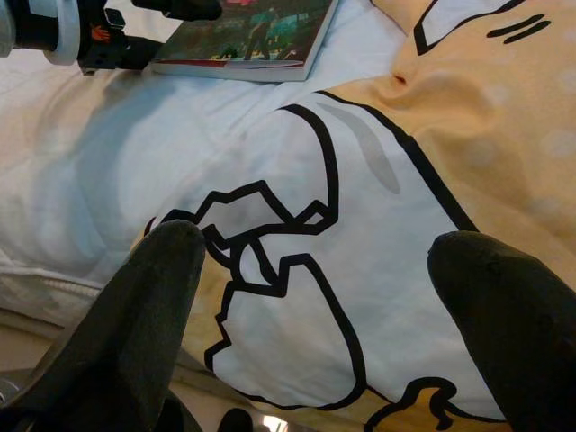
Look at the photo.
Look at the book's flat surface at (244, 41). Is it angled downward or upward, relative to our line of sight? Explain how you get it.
Normal (right, down, forward): [-0.26, -0.51, -0.82]
Result: Up
